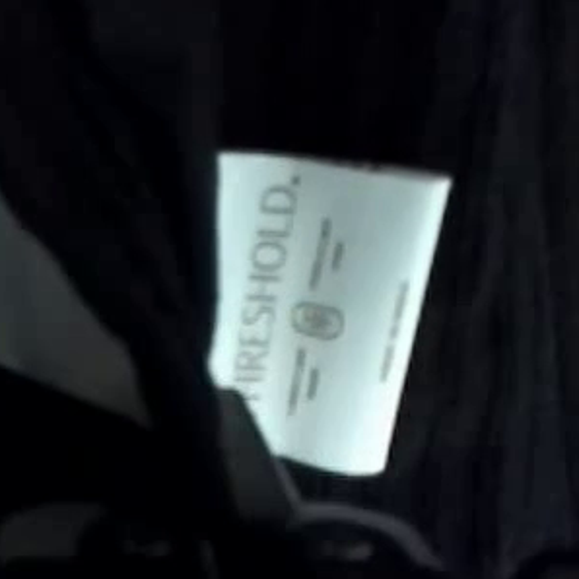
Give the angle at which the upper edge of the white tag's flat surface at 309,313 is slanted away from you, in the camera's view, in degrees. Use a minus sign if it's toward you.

-23

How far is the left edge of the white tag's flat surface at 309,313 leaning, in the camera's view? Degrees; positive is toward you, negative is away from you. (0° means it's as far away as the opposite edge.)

6

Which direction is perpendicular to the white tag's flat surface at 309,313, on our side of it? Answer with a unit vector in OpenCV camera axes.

(0.09, 0.37, -0.93)

